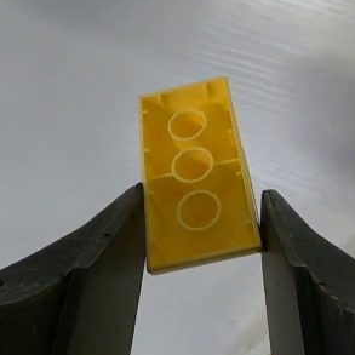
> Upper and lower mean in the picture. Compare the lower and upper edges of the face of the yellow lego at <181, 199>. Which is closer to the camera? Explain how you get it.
Normal (right, down, forward): [-0.26, -0.52, -0.82]
Result: The lower edge.
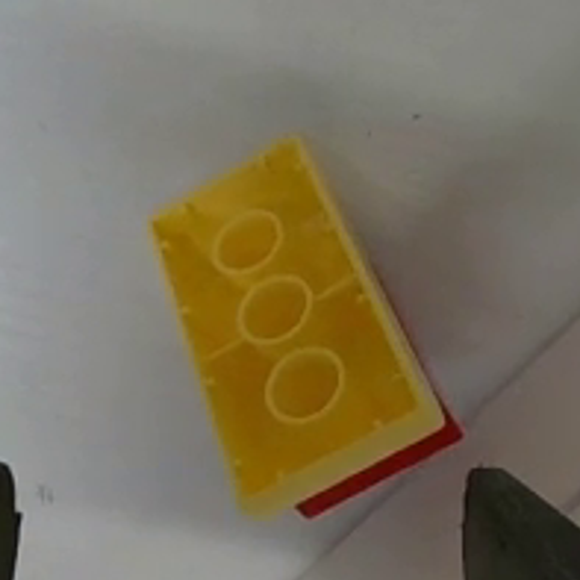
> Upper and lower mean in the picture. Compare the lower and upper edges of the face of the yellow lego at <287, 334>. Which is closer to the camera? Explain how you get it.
Normal (right, down, forward): [-0.37, -0.54, -0.76]
Result: The lower edge.
